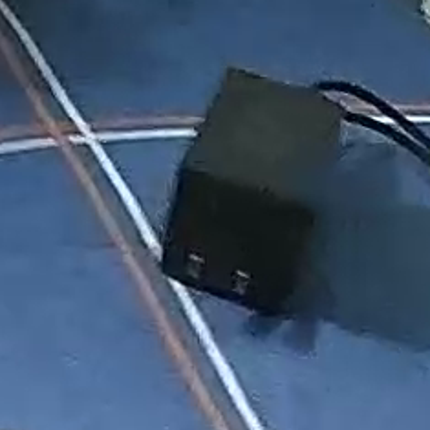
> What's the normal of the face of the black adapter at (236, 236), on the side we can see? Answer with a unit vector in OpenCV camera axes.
(-0.18, 0.52, -0.84)
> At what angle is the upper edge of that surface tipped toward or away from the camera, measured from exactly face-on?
Toward by 33 degrees.
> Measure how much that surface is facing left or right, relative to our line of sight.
Left by 11 degrees.
